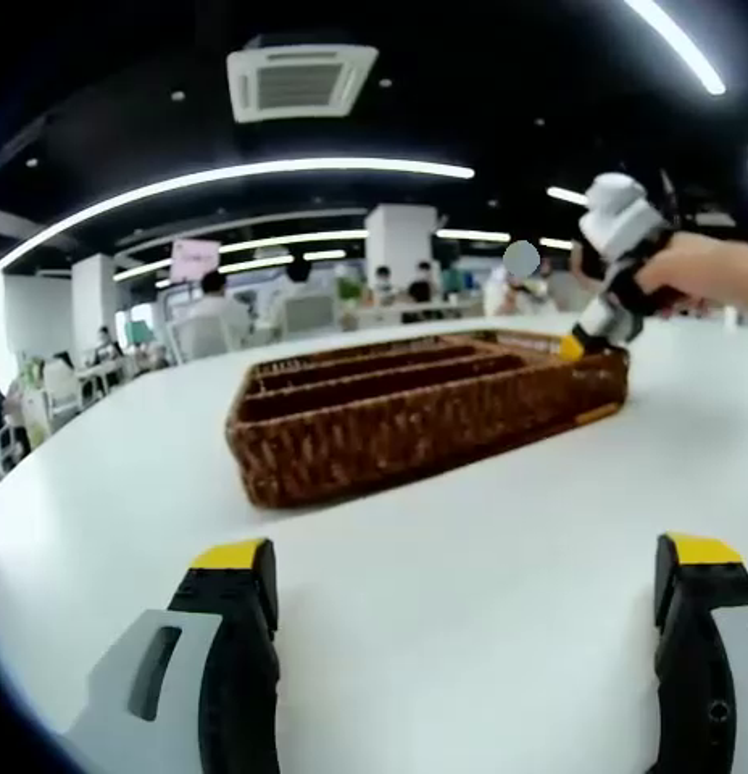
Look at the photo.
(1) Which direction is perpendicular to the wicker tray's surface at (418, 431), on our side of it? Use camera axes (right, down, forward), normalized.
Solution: [0.28, 0.17, -0.94]
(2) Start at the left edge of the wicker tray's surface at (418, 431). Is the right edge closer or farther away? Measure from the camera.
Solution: Farther away
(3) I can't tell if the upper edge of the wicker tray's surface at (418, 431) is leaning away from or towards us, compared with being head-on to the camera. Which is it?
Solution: Towards us
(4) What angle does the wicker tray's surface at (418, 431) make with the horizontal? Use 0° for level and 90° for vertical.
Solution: 87°
